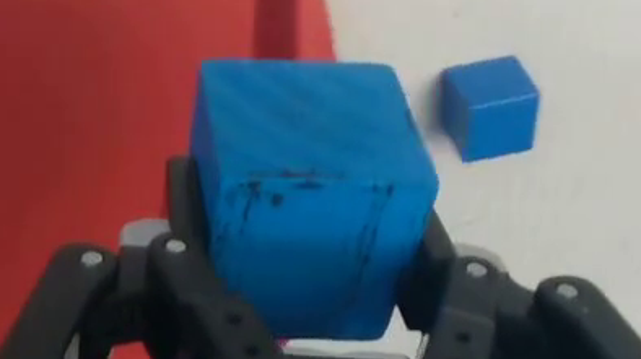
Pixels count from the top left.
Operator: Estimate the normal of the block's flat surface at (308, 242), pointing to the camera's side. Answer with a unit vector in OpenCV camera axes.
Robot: (0.17, 0.59, -0.79)
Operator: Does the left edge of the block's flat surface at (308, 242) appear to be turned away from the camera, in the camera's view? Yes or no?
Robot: No.
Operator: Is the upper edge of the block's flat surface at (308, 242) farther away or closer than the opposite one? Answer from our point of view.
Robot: Closer.
